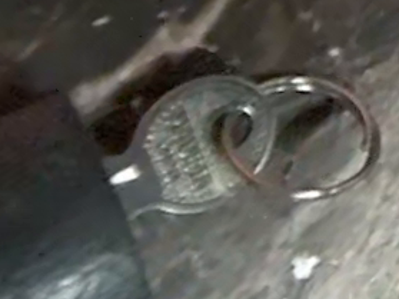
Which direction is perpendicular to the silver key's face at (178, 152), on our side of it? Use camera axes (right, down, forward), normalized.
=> (0.37, 0.05, -0.93)
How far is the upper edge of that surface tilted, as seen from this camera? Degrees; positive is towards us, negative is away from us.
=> 3
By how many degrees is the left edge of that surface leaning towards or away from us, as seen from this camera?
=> towards us by 21°
